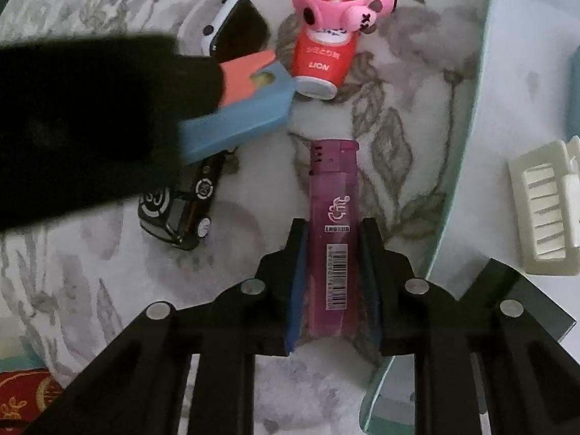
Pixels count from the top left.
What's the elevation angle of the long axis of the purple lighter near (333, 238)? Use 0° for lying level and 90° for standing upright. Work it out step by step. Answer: Ends: upper (334, 139); lower (332, 337)
Axis, lower to upper (right, down, forward): x=0.04, y=-1.00, z=0.07
Up: x=-0.29, y=-0.03, z=-0.96
Result: 3°
